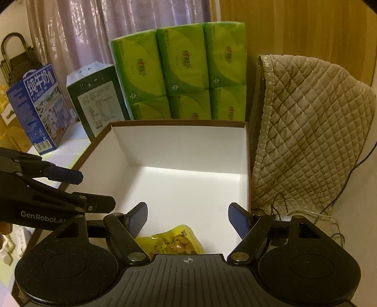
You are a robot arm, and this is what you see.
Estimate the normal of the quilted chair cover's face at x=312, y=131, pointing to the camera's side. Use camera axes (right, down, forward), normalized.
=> (-0.13, 0.53, -0.84)
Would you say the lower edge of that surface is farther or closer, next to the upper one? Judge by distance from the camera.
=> Farther
